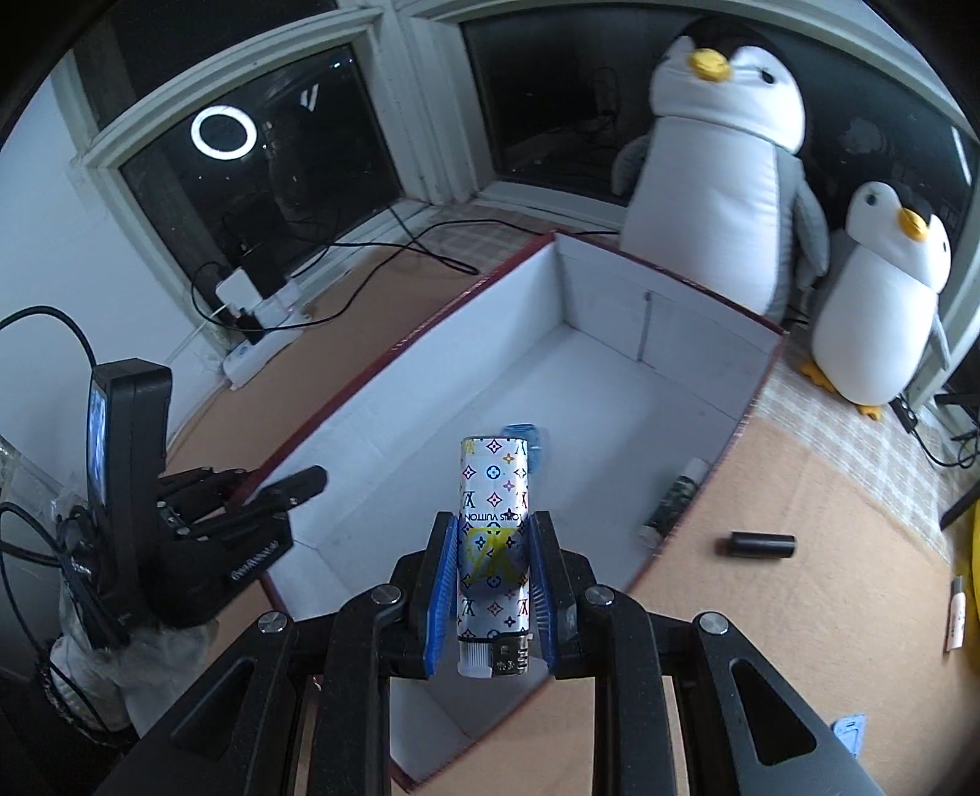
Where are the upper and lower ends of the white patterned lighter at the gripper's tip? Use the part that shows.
(492,436) and (496,677)
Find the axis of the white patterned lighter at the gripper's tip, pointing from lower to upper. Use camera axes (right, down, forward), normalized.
[-0.01, -0.88, 0.48]
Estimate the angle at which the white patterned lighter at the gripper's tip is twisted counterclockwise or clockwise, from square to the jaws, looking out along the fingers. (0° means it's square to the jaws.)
1 degree CCW
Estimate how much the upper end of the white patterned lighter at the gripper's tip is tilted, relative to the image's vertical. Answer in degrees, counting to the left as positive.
1
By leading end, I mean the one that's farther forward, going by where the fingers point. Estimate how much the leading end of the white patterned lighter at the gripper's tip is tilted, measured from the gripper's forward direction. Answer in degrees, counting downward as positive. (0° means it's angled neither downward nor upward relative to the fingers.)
-51
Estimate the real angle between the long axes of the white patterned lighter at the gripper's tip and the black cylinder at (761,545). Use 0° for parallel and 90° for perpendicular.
76 degrees
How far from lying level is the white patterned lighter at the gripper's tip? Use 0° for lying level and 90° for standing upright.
8 degrees
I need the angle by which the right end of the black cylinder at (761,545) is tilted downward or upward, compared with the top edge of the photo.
4 degrees down
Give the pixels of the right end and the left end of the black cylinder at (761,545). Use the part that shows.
(795,547) and (728,543)
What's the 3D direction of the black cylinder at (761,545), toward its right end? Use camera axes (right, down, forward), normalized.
[0.94, 0.09, -0.34]
